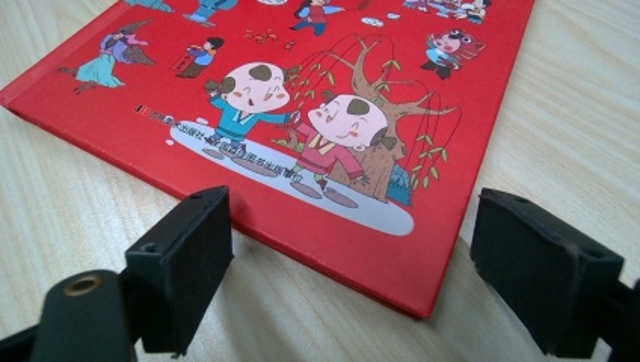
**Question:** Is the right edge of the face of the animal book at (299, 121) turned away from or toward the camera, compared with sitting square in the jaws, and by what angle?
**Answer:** Toward by 2 deg.

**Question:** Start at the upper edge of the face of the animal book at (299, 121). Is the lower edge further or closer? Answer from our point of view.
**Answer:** Closer.

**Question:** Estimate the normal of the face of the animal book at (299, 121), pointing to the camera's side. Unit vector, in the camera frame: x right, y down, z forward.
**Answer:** (-0.03, -0.49, -0.87)

